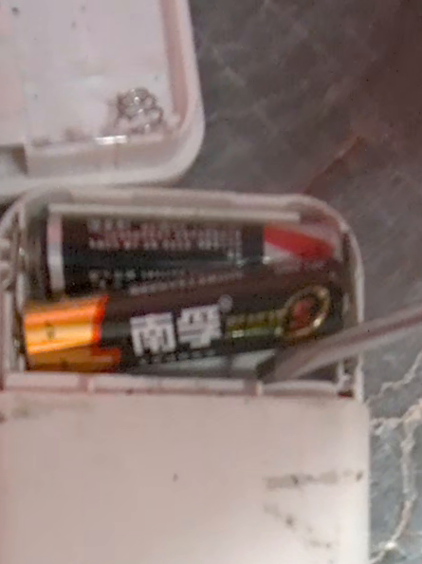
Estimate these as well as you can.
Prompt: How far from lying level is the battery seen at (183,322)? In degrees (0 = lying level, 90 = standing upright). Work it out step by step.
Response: Ends: right (347,297); left (23,346)
Axis, left to right (right, down, forward): x=0.98, y=-0.11, z=0.18
Up: x=0.21, y=-0.34, z=-0.92
Result: 4°

